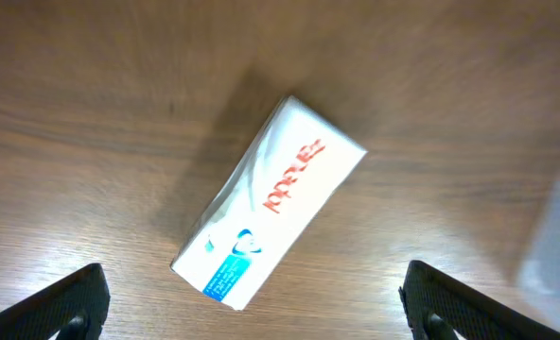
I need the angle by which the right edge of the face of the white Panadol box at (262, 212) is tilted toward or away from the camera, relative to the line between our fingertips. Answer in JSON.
{"direction": "toward", "degrees": 1}
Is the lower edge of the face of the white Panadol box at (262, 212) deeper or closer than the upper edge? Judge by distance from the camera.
Deeper
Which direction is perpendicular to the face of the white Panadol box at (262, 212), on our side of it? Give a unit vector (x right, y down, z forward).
x=0.04, y=0.22, z=-0.98
